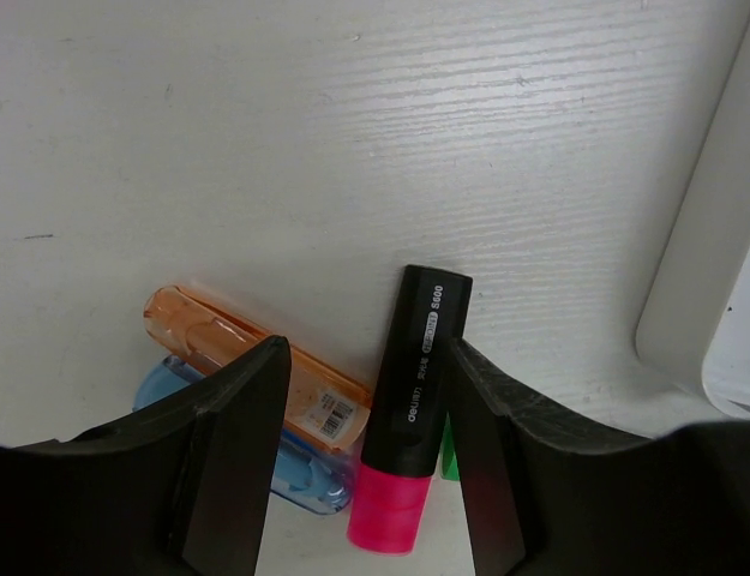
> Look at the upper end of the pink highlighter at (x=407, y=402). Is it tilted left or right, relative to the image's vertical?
right
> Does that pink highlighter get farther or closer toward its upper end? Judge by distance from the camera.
closer
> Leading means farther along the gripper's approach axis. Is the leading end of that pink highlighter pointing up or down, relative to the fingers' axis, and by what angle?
up by 46°
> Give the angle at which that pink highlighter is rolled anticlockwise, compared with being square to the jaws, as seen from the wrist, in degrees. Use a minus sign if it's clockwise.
-15
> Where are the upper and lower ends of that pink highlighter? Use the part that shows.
(x=434, y=268) and (x=377, y=552)
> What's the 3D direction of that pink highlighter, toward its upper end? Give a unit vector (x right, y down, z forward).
(0.18, -0.98, -0.10)
